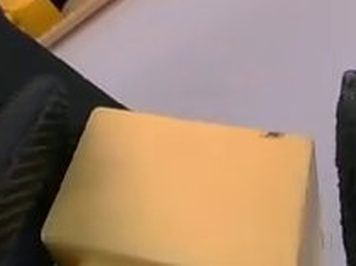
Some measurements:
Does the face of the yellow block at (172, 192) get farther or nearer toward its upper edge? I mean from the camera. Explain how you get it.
Normal (right, down, forward): [-0.13, -0.52, -0.84]
Result: farther
